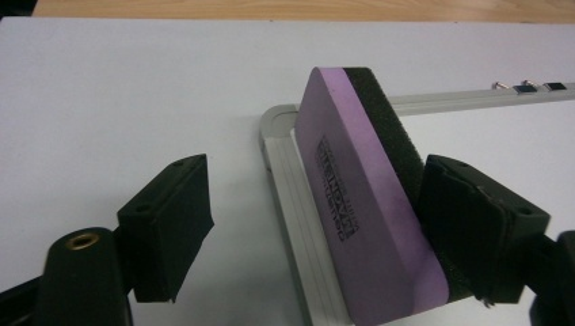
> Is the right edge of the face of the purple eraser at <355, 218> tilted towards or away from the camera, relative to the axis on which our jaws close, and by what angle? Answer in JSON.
{"direction": "towards", "degrees": 71}
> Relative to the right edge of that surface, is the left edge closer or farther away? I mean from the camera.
Farther away
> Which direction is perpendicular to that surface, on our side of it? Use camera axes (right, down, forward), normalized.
[-0.95, 0.07, -0.31]
